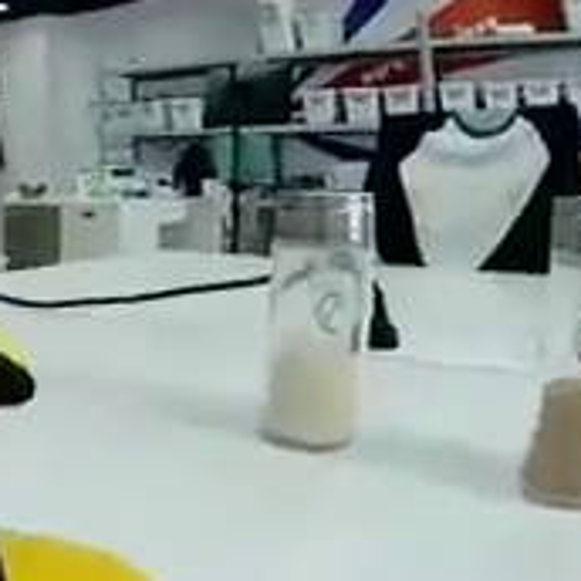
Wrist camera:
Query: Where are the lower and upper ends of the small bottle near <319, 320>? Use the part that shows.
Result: <306, 446> and <322, 193>
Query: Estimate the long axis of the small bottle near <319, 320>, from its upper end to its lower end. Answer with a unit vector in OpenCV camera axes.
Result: (-0.03, 0.99, 0.14)
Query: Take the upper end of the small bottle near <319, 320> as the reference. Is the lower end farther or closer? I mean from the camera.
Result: farther
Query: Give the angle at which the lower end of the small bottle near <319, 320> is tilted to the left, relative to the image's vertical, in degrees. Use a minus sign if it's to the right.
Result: 3
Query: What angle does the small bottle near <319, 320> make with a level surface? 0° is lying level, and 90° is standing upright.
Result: 88 degrees
